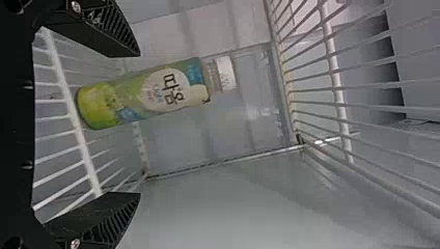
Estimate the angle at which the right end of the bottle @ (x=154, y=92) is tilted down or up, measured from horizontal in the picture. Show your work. Ends: right (x=219, y=76); left (x=79, y=111)
Result: up by 14°
